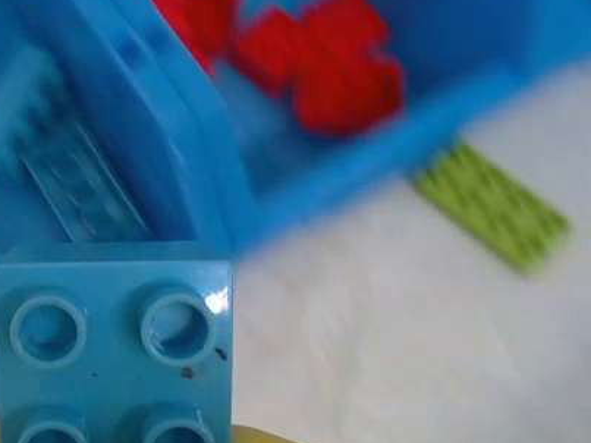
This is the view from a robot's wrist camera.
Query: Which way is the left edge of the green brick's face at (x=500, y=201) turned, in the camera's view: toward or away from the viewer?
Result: toward
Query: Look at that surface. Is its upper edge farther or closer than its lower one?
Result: farther
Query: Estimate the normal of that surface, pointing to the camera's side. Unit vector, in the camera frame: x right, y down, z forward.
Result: (0.19, -0.30, -0.94)
